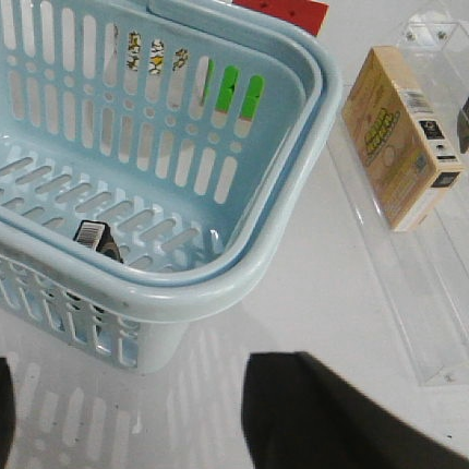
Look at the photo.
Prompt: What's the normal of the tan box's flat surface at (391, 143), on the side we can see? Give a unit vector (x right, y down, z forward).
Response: (-0.96, 0.03, -0.29)

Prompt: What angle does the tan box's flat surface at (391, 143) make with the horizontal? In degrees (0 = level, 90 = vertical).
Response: 89°.

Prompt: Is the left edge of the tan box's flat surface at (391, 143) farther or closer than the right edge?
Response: Farther.

